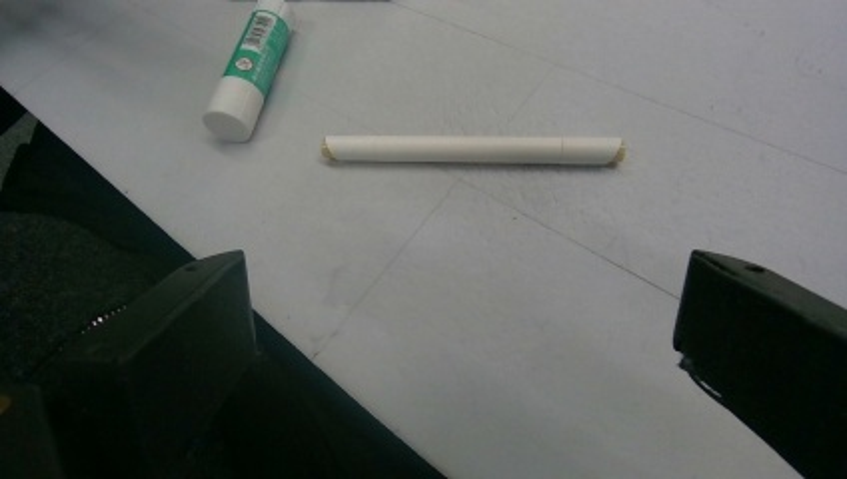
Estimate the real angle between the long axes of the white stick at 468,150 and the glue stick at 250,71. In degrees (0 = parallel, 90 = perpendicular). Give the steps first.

Ends: right 624,154; left 322,146
Axis, left to right (right, down, forward): x=0.98, y=0.06, z=-0.17
Other ends: upper 282,0; lower 221,139
Other axis, lower to upper: x=0.15, y=-0.89, z=0.42
Result: 89°

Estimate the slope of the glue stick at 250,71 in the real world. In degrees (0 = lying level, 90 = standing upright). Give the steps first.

Ends: upper 282,0; lower 221,139
Axis, lower to upper (right, down, forward): x=0.15, y=-0.89, z=0.42
Up: x=-0.14, y=-0.45, z=-0.88
Result: 0°

